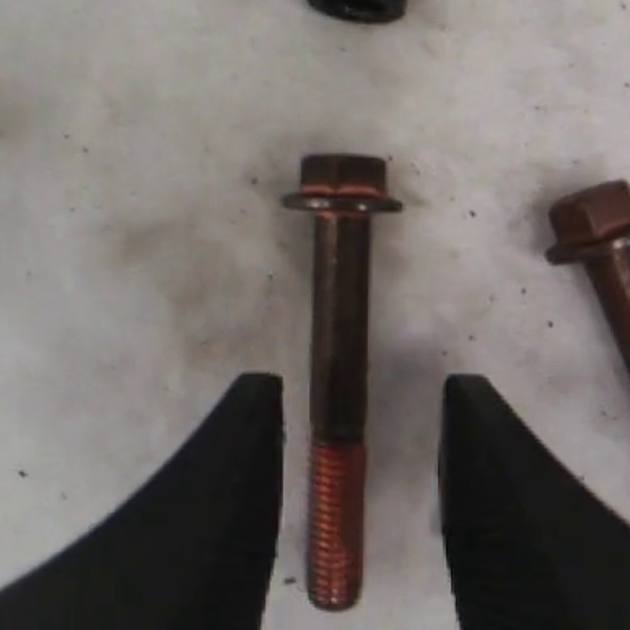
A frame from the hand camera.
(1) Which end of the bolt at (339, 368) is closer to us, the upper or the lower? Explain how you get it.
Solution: Ends: upper (341, 155); lower (336, 609)
Axis, lower to upper (right, down, forward): [0.01, -0.99, -0.13]
Result: upper
